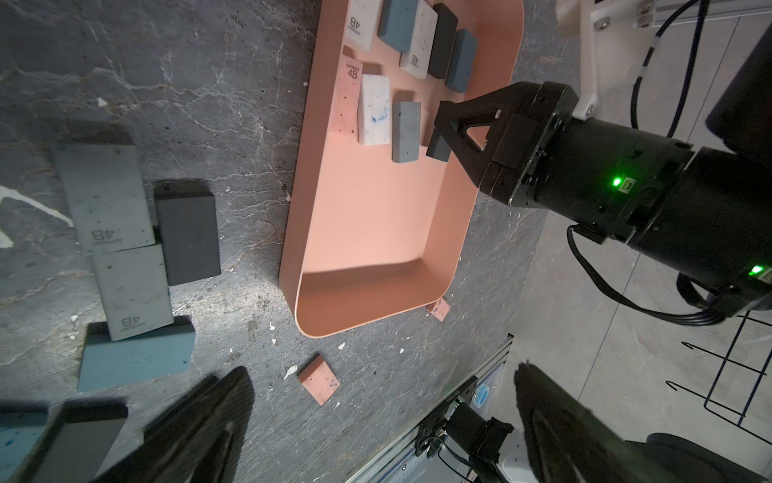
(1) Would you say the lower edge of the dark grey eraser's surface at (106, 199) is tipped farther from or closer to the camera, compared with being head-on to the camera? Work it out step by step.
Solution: Normal (right, down, forward): [0.65, 0.35, -0.67]
Result: farther from the camera
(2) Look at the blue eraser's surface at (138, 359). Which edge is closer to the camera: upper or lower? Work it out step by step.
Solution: Normal (right, down, forward): [0.65, 0.35, -0.67]
Result: the upper edge
